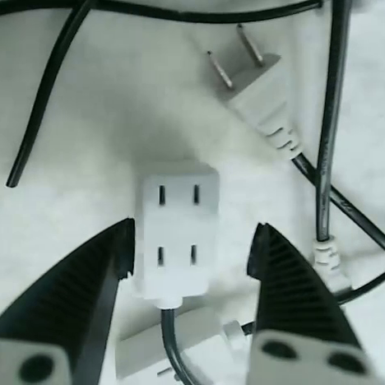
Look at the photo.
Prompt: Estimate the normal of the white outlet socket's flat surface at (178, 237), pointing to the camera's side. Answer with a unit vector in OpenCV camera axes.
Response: (0.32, 0.24, -0.92)

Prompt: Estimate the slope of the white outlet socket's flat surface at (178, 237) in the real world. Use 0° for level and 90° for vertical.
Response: 6°.

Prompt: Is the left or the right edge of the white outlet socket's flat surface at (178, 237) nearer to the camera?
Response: Left.

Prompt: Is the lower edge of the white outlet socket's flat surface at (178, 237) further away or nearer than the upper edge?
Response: Further away.

